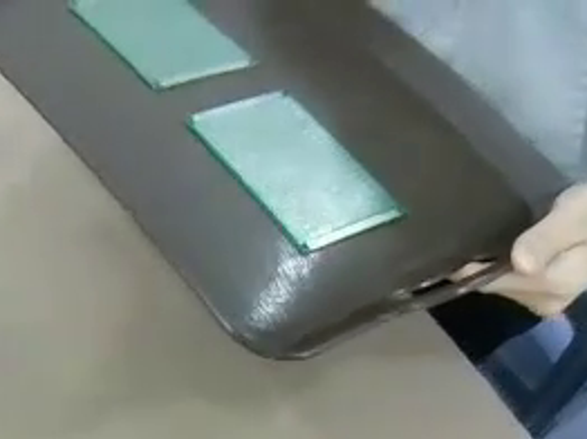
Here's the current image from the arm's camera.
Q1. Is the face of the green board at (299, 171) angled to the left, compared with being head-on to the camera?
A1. No

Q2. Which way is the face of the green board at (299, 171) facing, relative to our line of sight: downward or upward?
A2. Up

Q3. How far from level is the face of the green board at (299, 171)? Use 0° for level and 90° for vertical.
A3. 2 degrees

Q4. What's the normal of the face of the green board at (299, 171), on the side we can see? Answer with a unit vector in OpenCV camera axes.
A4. (0.24, -0.65, -0.72)

